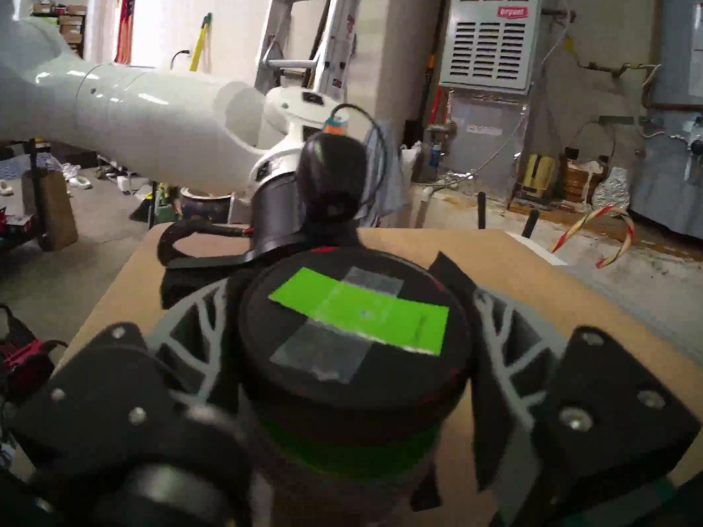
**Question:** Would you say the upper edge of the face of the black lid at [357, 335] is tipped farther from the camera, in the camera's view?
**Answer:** Yes.

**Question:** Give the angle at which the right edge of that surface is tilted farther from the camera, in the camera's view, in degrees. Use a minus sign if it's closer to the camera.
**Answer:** 6

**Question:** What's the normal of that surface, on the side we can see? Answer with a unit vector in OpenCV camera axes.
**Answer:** [0.07, -0.81, -0.58]

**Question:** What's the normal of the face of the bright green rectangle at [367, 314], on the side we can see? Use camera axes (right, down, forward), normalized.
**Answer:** [0.07, -0.82, -0.57]

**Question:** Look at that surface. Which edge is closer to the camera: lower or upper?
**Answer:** Lower.

